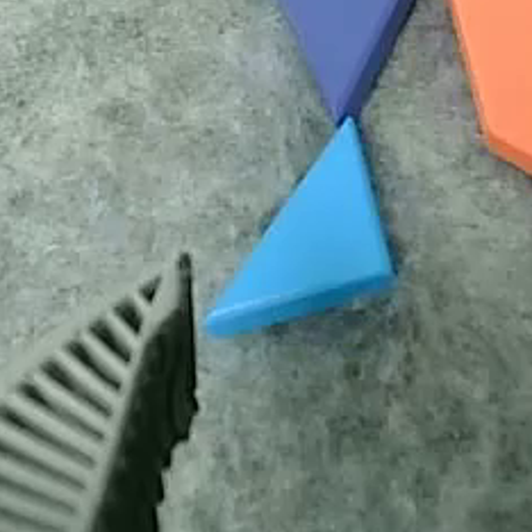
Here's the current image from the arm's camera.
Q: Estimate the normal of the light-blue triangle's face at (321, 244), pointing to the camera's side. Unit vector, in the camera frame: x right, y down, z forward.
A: (-0.26, -0.40, -0.88)
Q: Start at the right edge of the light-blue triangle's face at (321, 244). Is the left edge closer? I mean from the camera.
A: no
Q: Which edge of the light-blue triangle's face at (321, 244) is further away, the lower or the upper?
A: upper
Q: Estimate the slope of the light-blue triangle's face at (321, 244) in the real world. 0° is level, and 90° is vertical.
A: 5°
